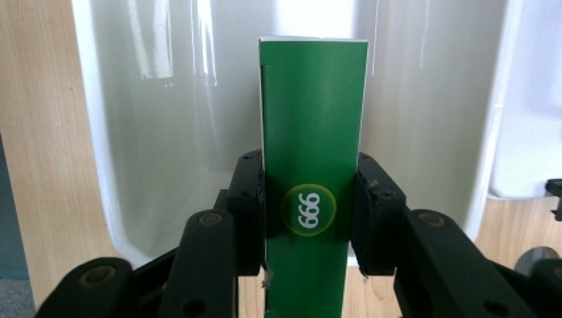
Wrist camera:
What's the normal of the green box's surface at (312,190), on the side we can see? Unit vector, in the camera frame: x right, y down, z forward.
(0.02, 0.28, -0.96)
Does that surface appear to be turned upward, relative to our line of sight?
No
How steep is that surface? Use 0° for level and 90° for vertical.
2°
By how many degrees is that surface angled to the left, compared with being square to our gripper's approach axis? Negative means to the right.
-1
